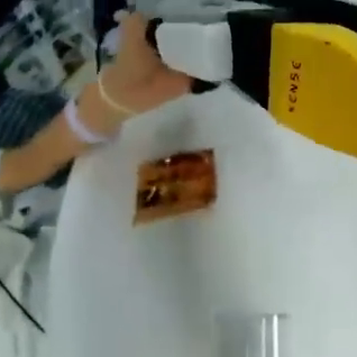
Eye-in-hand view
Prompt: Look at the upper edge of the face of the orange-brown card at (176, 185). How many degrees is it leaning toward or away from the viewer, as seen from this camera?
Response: 37° away.

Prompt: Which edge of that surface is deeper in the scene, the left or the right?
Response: Left.

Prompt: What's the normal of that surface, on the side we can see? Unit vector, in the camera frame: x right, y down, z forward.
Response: x=-0.29, y=-0.60, z=-0.75

